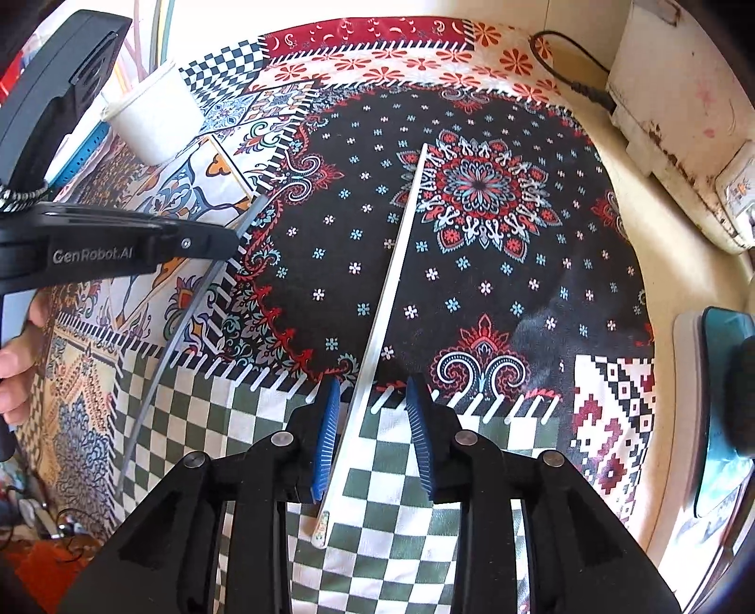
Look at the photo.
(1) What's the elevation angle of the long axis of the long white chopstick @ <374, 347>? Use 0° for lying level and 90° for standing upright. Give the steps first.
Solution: Ends: upper <425, 143>; lower <318, 547>
Axis, lower to upper (right, down, forward): [0.25, -0.92, 0.29]
Up: [-0.09, -0.33, -0.94]
Result: 1°
